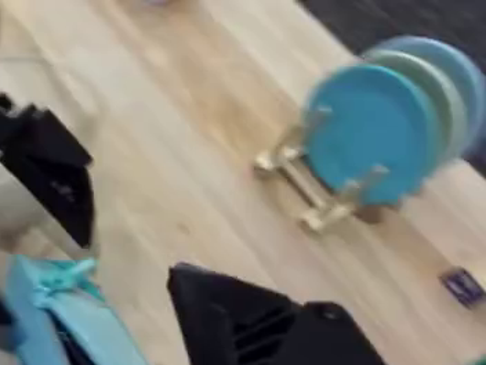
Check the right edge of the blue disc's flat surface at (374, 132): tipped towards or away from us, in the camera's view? Towards.
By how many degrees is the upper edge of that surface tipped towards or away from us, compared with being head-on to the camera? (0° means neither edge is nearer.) Towards by 19 deg.
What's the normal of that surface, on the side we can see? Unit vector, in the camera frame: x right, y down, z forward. x=-0.73, y=0.31, z=-0.61
